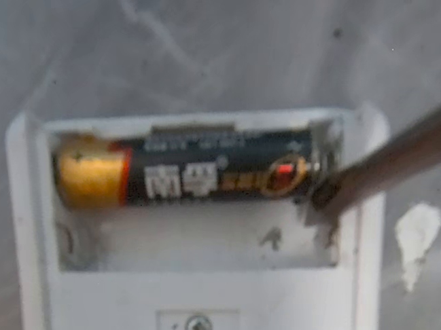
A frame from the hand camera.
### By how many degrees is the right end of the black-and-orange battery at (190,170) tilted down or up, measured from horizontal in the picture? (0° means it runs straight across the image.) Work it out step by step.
Ends: right (324,163); left (55,177)
Result: up by 3 degrees

